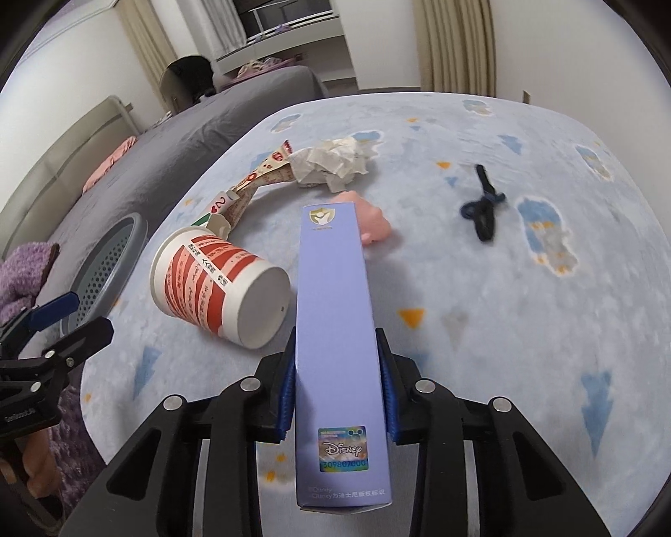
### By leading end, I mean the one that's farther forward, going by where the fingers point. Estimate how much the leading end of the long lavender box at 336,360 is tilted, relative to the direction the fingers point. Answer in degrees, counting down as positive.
-38

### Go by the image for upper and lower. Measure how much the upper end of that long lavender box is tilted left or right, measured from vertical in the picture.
Left by 4°

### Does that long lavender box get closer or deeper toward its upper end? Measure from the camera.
Deeper

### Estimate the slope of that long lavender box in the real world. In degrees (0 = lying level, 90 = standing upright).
2°

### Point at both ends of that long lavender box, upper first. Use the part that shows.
327,203 and 347,513

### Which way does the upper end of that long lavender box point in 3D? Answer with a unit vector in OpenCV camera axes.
[-0.06, -0.77, 0.64]

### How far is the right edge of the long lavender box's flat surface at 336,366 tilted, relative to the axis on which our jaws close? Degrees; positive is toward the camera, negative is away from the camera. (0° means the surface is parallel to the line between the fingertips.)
4

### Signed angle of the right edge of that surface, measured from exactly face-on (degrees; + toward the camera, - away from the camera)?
4

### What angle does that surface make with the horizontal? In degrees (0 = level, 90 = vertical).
10°

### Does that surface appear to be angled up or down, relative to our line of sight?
Up

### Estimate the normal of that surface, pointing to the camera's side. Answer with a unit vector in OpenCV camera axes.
[-0.06, -0.64, -0.77]

